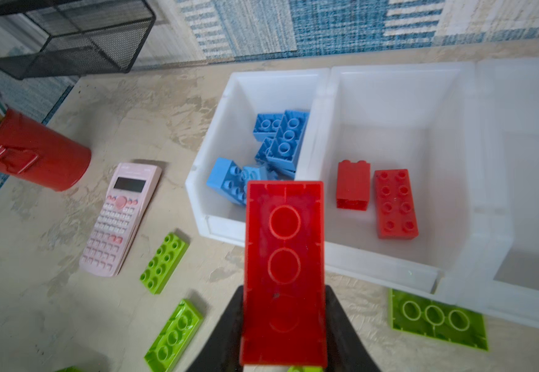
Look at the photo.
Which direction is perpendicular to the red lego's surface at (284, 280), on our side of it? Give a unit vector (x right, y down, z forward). x=-0.15, y=-0.17, z=-0.97
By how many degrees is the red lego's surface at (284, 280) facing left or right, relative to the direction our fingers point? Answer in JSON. {"direction": "left", "degrees": 7}
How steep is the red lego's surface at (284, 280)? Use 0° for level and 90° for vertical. 18 degrees.
